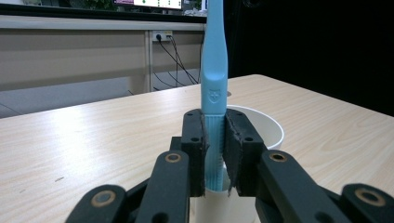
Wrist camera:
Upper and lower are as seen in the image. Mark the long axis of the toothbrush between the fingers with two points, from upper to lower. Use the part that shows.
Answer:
x=214, y=0 and x=215, y=190
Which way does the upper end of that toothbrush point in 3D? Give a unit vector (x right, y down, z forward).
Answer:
x=-0.02, y=-0.98, z=-0.22
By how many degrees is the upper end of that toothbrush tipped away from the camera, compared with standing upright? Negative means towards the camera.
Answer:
14
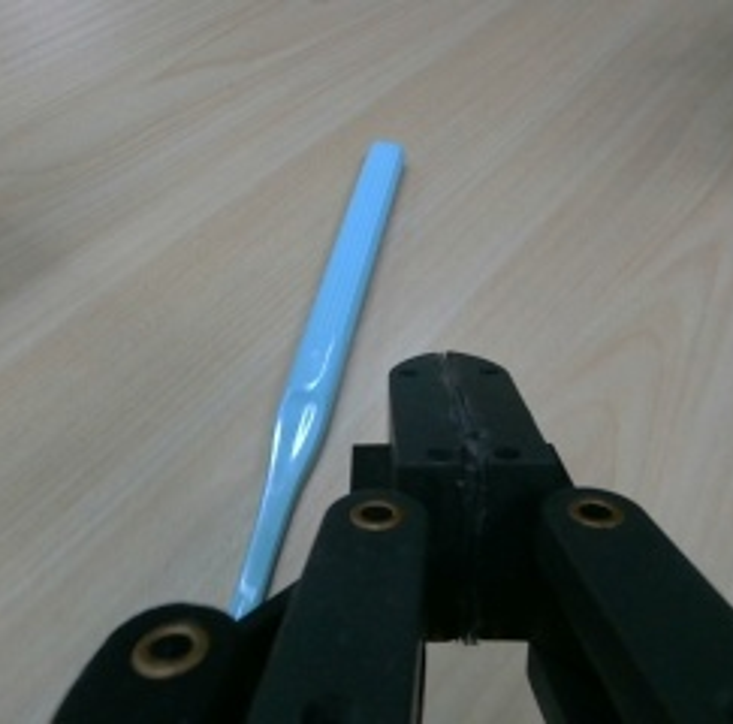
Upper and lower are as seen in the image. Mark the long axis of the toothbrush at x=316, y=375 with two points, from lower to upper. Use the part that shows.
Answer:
x=241, y=618 and x=388, y=140
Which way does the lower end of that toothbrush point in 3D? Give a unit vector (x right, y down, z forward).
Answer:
x=-0.21, y=0.81, z=-0.55
